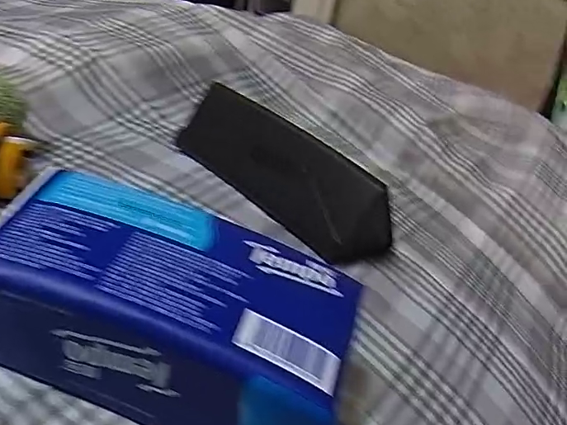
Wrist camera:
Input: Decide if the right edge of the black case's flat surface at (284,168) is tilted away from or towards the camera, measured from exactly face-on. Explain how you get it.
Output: Normal (right, down, forward): x=-0.44, y=-0.32, z=-0.84
Result: towards
